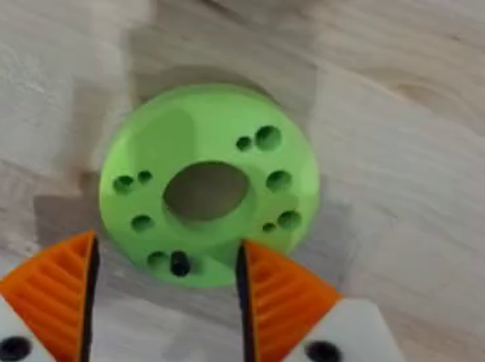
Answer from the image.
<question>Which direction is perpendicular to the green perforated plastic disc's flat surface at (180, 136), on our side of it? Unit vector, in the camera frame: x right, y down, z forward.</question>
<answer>[0.16, 0.41, -0.90]</answer>
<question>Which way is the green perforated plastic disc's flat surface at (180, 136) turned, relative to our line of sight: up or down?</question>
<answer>Down</answer>
